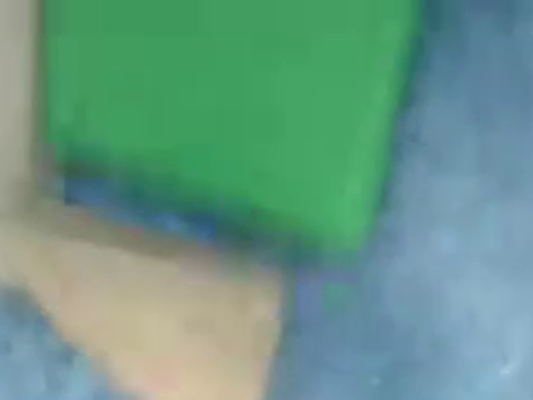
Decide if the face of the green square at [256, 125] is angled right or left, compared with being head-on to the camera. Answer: Left
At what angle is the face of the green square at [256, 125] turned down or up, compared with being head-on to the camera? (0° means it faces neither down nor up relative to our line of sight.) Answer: Down by 16°
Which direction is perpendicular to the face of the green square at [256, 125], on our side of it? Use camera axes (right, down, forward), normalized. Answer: x=-0.35, y=0.32, z=-0.88
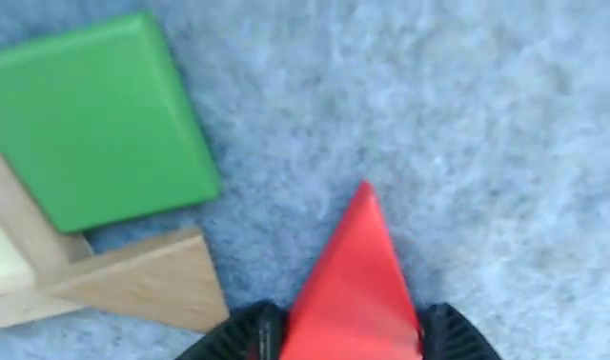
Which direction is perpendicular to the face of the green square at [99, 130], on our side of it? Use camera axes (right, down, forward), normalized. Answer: x=0.04, y=0.48, z=-0.88
